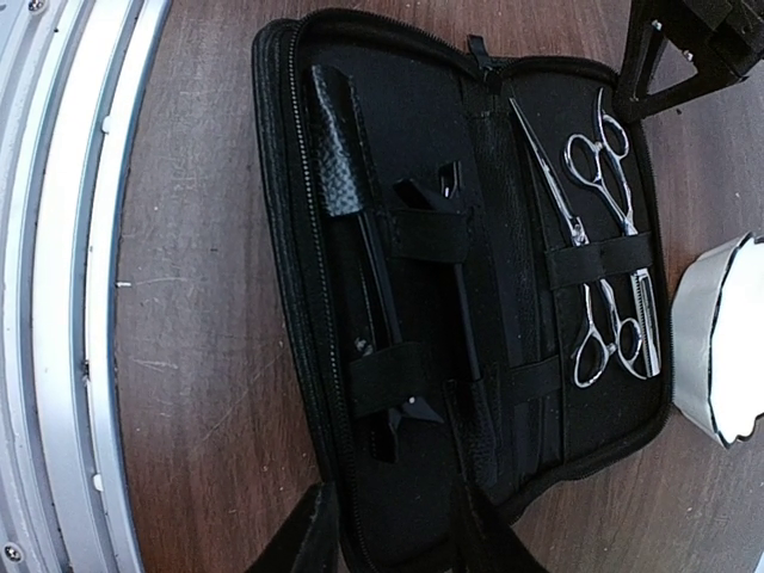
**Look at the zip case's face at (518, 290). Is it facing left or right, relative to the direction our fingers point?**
Right.

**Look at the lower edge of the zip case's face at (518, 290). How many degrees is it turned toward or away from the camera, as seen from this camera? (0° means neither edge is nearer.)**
Away by 1 deg.

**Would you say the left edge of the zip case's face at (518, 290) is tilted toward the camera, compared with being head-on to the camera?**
Yes.

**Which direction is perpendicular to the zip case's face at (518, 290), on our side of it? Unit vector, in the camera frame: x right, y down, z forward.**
[0.27, 0.00, -0.96]

